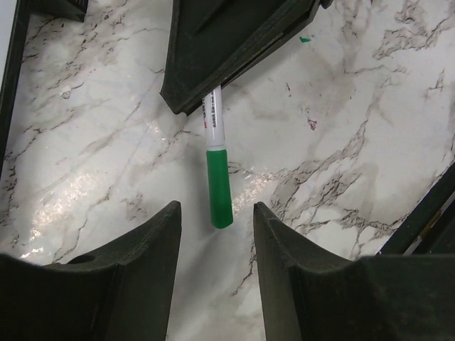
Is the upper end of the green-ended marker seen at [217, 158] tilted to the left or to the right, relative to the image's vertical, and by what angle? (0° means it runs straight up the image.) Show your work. Ends: upper [211, 86]; lower [222, 228]
Result: left by 5°
